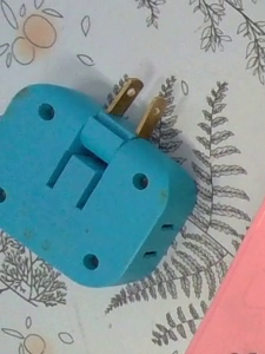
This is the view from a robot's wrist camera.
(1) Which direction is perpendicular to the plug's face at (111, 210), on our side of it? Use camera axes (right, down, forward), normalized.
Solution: (-0.61, -0.04, -0.79)
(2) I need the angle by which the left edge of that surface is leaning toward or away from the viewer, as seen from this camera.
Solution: Away from the viewer by 39°.
